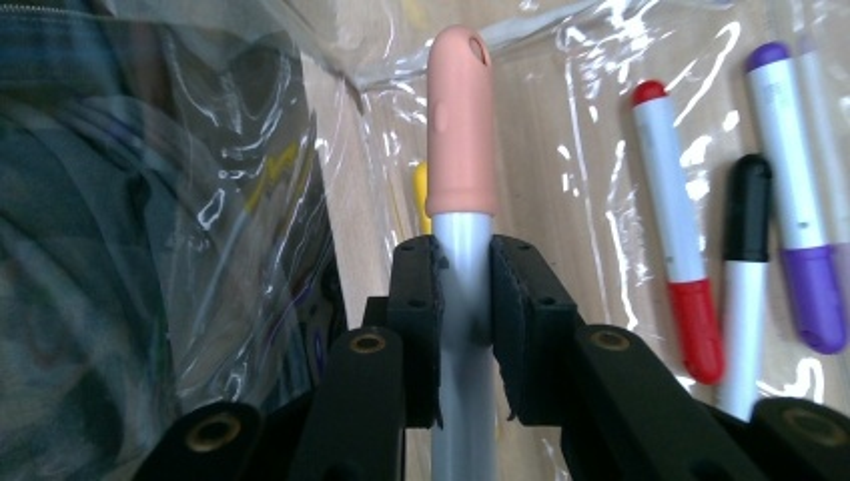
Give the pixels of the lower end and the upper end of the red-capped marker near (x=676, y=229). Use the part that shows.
(x=709, y=383) and (x=645, y=82)
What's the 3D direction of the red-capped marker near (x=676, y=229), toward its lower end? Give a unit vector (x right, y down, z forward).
[0.20, 0.98, -0.02]
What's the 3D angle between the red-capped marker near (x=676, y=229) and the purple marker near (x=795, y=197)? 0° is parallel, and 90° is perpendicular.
1°
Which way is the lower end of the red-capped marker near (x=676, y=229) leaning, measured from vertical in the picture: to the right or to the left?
Right
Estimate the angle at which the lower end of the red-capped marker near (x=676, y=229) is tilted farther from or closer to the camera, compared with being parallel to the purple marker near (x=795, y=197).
Farther by 1°
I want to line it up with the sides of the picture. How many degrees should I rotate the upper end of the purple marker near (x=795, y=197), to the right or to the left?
Turn it right by 12°
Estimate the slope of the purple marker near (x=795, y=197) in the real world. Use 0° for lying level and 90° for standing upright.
2°
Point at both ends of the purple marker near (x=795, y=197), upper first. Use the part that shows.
(x=764, y=45) and (x=829, y=353)
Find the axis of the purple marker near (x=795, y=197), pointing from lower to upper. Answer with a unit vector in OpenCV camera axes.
[-0.18, -0.98, 0.03]
